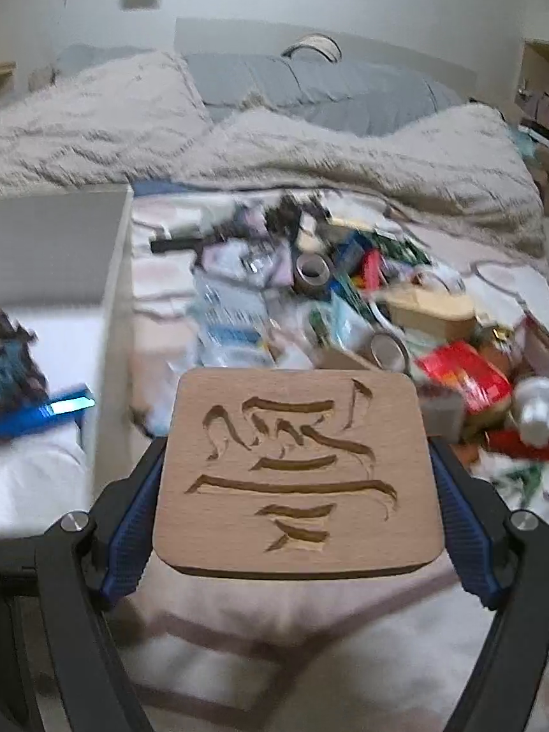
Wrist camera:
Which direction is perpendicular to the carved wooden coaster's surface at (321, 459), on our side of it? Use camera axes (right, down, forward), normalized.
[0.02, -0.61, -0.79]

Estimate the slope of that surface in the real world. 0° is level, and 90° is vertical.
11 degrees

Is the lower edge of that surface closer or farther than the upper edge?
closer

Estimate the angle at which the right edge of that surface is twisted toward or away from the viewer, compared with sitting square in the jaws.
away by 3 degrees

